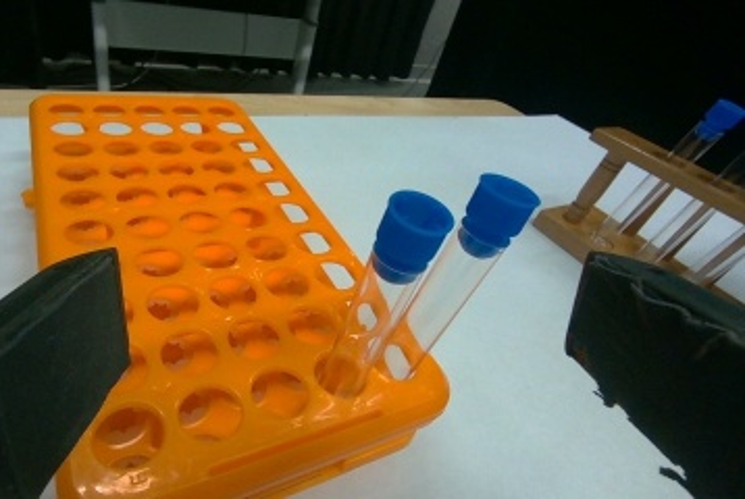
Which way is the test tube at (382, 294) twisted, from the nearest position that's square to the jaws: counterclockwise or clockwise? clockwise
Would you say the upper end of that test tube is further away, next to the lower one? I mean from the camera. no
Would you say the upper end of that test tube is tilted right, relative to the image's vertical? yes
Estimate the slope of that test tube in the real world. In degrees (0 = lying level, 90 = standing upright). 87 deg
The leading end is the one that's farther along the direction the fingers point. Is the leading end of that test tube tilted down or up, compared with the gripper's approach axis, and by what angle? down by 65 deg
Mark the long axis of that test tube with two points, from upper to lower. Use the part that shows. (428, 195) and (335, 394)
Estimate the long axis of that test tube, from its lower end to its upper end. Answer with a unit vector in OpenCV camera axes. x=0.29, y=-0.73, z=-0.62
